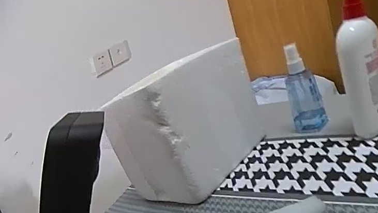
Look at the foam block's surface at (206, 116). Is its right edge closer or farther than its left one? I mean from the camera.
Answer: Farther
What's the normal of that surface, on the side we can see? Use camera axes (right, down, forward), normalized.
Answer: [0.60, -0.12, -0.79]
